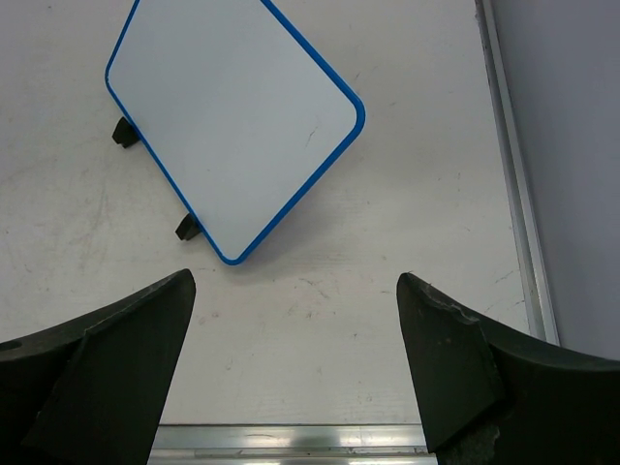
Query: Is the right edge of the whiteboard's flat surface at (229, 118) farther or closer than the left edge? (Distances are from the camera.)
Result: closer
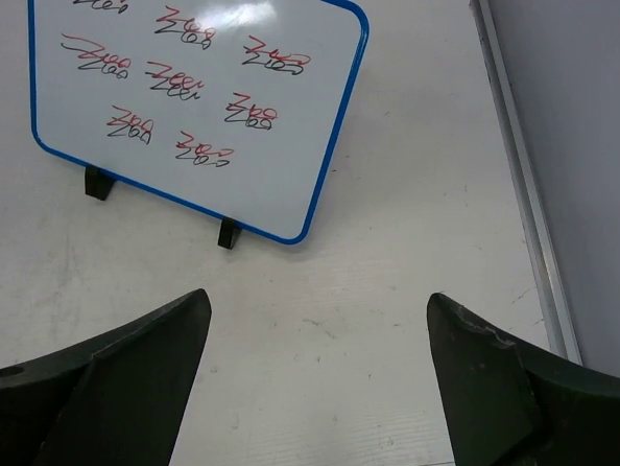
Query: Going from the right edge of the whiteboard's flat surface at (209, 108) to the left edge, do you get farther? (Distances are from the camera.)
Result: yes
